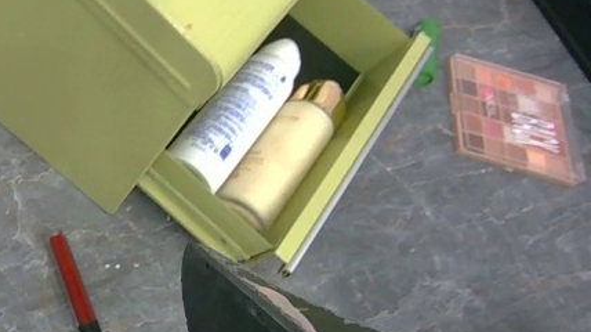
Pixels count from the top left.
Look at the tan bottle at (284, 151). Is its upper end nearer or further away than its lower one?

further away

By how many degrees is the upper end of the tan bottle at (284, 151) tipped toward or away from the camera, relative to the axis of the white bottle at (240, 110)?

toward the camera by 1 degree

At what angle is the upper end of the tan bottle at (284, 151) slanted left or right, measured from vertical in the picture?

right by 36 degrees

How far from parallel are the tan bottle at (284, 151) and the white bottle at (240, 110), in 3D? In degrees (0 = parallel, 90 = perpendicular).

1 degree

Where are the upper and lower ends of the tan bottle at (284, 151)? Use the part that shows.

(334, 82) and (237, 216)

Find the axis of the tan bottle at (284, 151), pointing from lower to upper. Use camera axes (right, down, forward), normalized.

x=0.41, y=-0.65, z=0.64

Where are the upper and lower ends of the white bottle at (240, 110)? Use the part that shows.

(296, 42) and (188, 174)

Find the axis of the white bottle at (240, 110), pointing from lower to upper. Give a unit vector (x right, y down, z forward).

x=0.41, y=-0.64, z=0.65

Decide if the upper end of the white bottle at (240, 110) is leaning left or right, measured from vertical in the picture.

right

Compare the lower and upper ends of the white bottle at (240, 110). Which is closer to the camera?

the lower end

